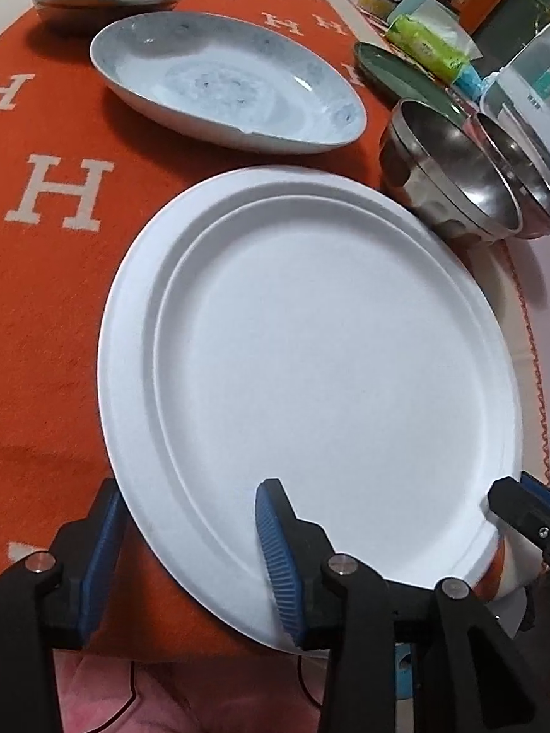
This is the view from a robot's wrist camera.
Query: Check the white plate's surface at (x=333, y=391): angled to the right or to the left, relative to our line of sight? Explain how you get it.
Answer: Normal (right, down, forward): x=0.39, y=-0.33, z=-0.86
Result: To the right.
